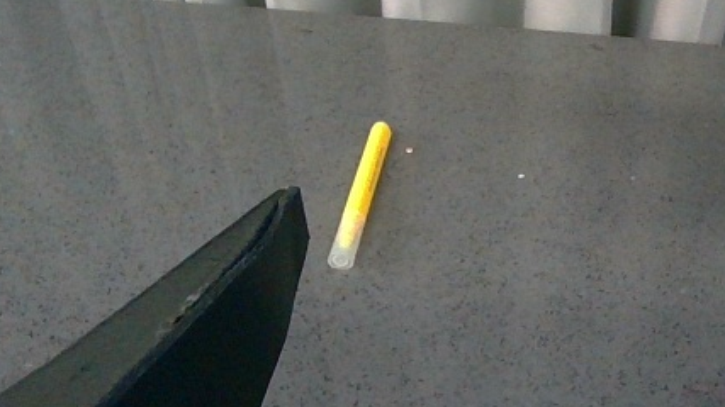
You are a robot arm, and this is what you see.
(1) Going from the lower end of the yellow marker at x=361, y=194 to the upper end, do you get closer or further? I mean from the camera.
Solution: Further.
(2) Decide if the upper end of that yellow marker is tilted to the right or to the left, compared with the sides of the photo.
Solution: To the right.
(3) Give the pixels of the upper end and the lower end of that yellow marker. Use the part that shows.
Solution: x=384, y=122 and x=338, y=268
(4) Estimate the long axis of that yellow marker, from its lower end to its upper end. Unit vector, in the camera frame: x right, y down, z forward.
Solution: (0.21, -0.72, 0.67)
